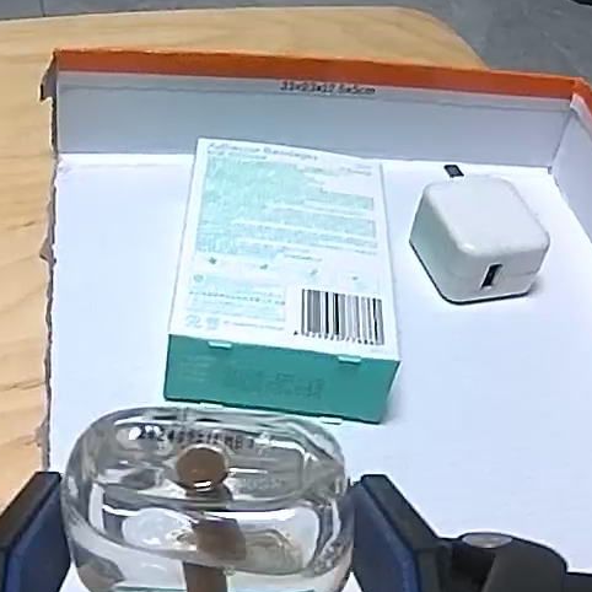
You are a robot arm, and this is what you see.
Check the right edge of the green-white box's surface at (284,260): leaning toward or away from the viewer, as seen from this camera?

away from the viewer

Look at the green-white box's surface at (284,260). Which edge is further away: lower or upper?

the upper edge

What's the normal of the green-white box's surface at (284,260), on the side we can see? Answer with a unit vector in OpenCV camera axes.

(0.16, -0.69, -0.70)

